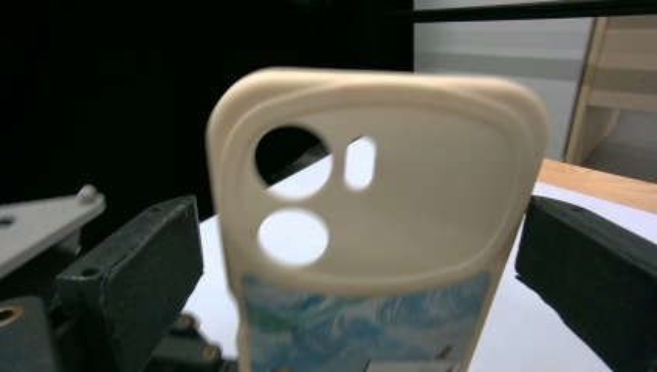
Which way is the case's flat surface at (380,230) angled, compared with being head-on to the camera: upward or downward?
Down
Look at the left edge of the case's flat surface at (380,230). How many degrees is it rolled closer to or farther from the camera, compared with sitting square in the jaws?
0°
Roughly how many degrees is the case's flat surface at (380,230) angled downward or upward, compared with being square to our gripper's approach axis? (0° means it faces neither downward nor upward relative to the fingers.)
8° down
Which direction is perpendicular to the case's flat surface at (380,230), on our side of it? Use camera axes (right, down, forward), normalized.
x=0.01, y=0.43, z=-0.90
